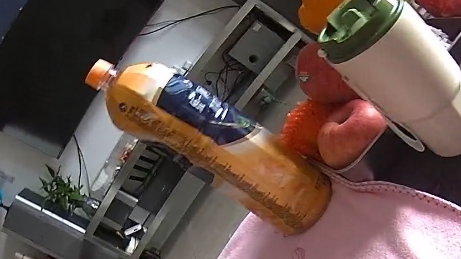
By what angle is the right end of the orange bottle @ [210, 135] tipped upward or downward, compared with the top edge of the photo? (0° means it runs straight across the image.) 33 degrees down
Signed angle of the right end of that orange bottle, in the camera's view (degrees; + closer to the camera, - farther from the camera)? -9
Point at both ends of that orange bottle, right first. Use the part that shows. [322, 214] and [91, 67]
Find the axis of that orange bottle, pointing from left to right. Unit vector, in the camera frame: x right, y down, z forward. [0.81, 0.57, 0.17]
